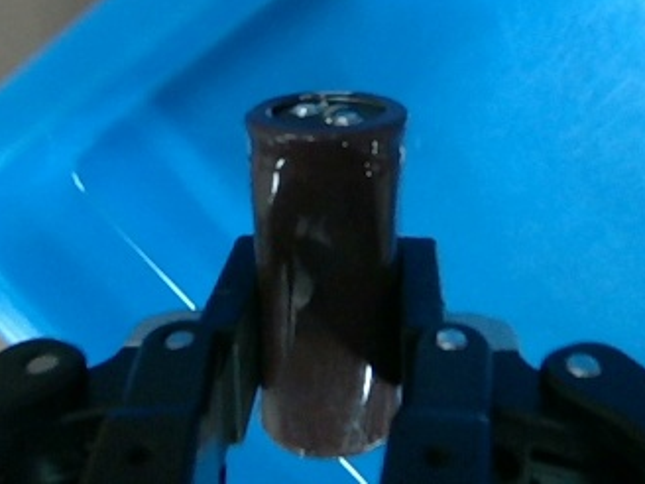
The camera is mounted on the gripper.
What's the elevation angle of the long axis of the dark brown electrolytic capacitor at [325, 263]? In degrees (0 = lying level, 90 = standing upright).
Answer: 11 degrees
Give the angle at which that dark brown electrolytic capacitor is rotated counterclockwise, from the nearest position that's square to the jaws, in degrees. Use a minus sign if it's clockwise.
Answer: -1
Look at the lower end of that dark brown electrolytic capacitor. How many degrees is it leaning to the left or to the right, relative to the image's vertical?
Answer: 0 degrees
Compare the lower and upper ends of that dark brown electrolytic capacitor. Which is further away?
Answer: Lower
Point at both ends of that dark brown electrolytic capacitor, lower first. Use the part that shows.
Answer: [326, 455] and [325, 94]
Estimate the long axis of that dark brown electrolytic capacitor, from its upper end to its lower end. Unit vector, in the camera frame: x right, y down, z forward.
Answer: (0.01, 0.93, 0.38)
